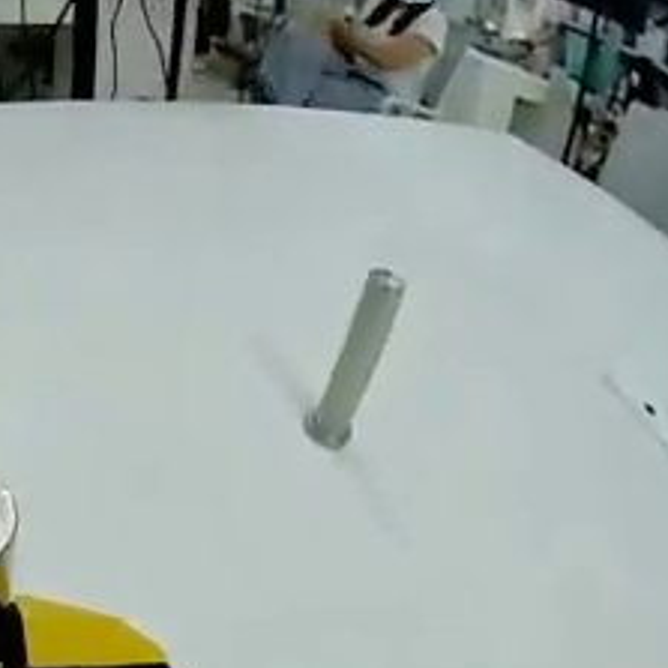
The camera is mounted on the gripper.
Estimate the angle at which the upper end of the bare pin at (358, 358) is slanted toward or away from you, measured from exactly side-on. Toward by 29 degrees
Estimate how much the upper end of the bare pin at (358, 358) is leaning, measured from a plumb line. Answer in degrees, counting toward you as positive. -1
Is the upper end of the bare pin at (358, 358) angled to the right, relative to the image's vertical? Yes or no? Yes
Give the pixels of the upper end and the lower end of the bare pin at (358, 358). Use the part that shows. (389, 271) and (321, 444)
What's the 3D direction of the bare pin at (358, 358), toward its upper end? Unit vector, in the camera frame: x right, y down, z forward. (0.32, -0.83, -0.46)
